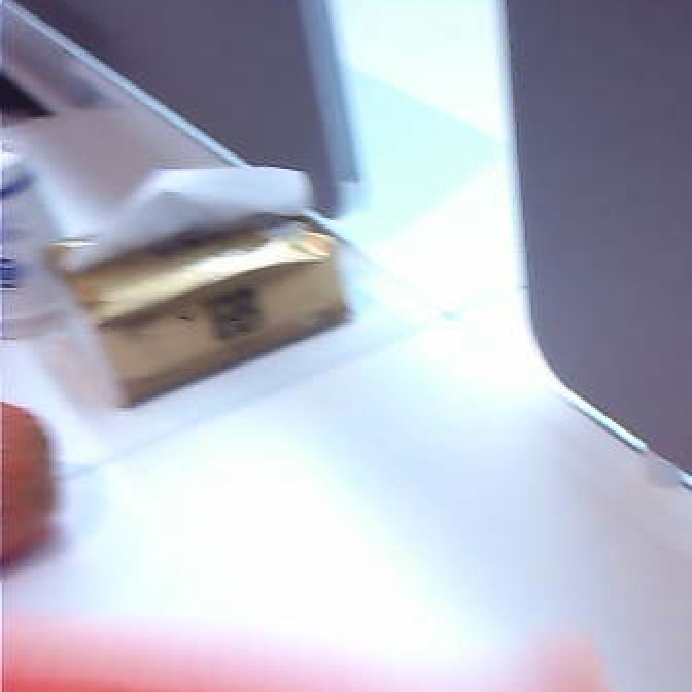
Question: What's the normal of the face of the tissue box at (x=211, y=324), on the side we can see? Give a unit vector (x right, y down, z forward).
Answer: (0.45, 0.39, -0.80)

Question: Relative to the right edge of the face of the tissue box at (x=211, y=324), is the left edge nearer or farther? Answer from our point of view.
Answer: nearer

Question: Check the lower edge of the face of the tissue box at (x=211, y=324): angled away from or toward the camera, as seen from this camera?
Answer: away from the camera

